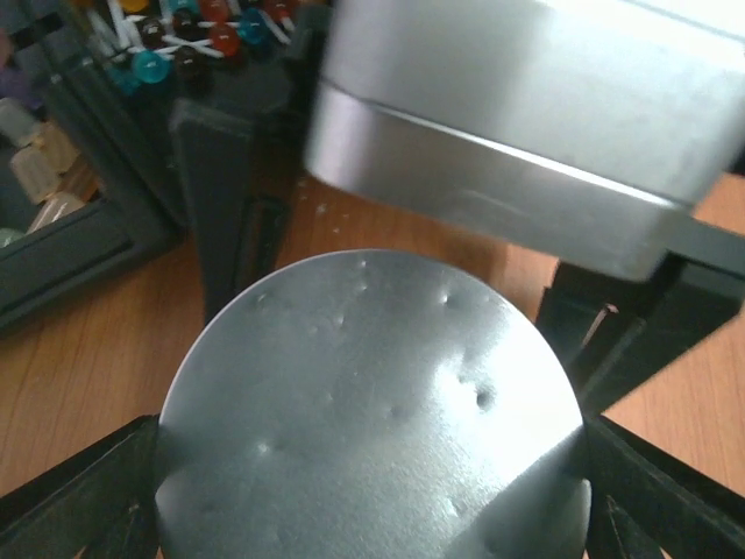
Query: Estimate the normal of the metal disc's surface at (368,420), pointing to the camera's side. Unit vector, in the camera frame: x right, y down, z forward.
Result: x=-0.01, y=-0.26, z=-0.97
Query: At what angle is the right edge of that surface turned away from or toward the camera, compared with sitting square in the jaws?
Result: Toward the camera by 1 degree
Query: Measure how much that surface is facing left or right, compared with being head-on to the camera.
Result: Left by 1 degree
